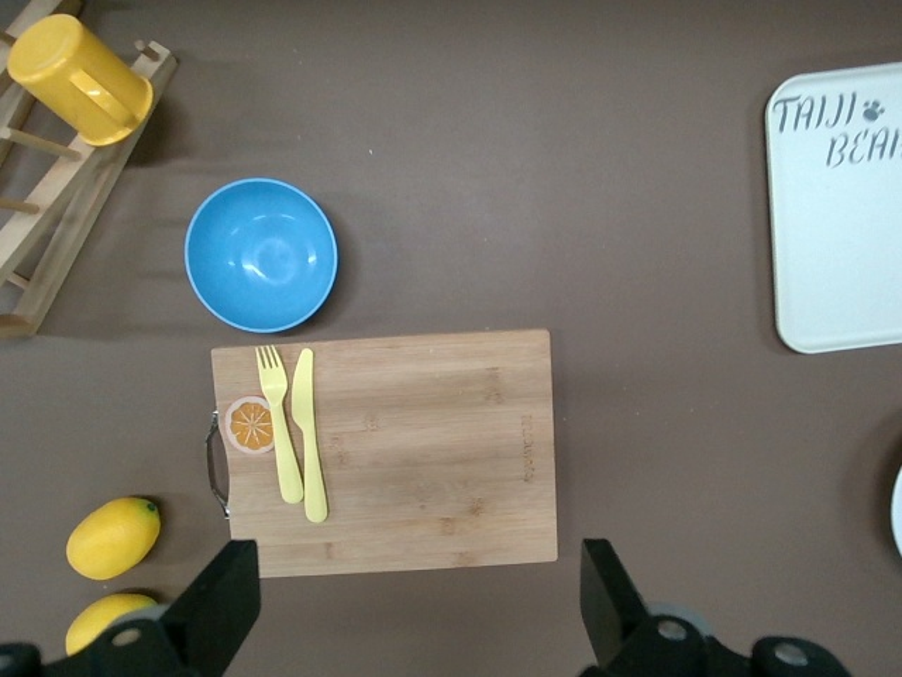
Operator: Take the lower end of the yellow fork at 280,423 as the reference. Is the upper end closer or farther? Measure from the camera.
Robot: closer
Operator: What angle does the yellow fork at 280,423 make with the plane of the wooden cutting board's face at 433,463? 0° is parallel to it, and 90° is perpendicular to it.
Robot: 0 deg
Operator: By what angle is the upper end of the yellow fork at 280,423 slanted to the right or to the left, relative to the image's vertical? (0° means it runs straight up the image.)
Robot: to the left by 9 deg
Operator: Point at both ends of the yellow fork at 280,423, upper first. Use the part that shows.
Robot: 267,345 and 293,503
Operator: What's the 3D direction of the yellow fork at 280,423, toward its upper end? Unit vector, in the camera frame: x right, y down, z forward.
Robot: [-0.13, -0.99, -0.08]
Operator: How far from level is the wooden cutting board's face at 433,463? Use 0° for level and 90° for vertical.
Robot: 1 deg
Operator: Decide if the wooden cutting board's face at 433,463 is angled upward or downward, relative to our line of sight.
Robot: downward
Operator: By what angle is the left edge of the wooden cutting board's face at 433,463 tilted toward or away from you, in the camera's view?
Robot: away from me by 2 deg
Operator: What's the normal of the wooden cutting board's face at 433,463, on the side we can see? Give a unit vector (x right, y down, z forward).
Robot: [-0.01, 0.08, -1.00]
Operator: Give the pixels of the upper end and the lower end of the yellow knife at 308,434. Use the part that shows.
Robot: 297,349 and 319,522
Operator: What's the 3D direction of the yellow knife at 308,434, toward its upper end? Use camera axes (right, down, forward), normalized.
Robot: [-0.10, -0.99, -0.08]
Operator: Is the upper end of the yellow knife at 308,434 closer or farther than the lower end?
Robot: closer
